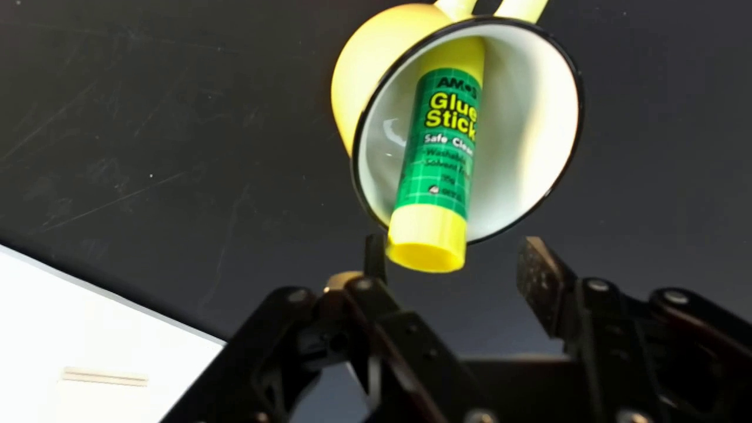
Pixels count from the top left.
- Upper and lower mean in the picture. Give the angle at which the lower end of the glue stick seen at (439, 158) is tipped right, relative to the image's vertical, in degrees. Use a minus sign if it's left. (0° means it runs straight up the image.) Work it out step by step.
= Ends: lower (424, 271); upper (455, 35)
Result: -7
